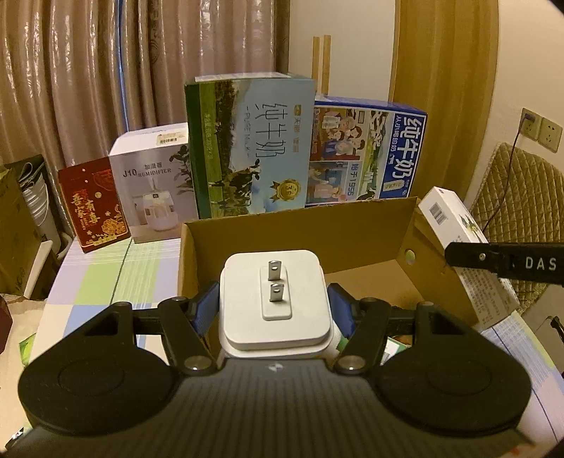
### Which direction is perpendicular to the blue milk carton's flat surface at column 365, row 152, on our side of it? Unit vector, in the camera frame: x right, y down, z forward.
[0.18, 0.59, -0.79]

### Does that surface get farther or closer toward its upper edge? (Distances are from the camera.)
closer

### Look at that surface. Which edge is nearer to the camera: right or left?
the left edge

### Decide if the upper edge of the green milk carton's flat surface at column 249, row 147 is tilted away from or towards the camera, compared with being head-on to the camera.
towards the camera

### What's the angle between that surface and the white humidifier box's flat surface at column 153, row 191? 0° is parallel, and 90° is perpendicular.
1°

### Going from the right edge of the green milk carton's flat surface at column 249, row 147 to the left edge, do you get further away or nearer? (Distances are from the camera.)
nearer

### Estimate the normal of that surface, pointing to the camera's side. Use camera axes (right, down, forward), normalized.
[0.31, 0.60, -0.74]

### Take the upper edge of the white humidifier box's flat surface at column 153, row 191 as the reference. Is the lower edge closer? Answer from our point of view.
no

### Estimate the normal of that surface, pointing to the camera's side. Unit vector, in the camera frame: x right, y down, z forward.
[0.29, 0.59, -0.75]

